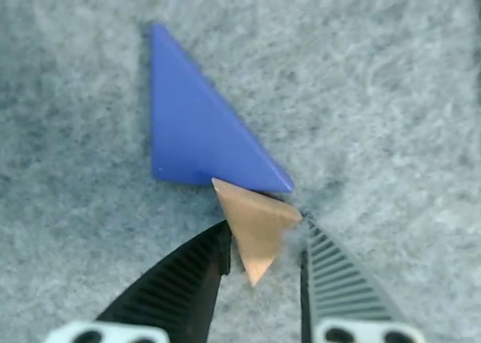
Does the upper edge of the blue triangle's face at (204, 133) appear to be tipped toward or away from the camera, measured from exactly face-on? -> toward the camera
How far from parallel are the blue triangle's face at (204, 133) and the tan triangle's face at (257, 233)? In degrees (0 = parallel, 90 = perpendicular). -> 11 degrees
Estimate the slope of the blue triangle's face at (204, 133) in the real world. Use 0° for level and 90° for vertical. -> 1 degree
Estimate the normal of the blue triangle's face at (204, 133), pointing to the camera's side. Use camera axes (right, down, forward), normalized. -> [-0.07, 0.32, -0.95]
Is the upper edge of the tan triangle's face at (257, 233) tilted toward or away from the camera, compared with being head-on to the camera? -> toward the camera
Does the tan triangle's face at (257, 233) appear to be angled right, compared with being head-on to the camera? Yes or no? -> yes
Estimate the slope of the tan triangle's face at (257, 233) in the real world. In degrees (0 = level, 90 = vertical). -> 11 degrees
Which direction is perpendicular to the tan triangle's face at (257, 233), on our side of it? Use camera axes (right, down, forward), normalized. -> [0.10, 0.41, -0.91]
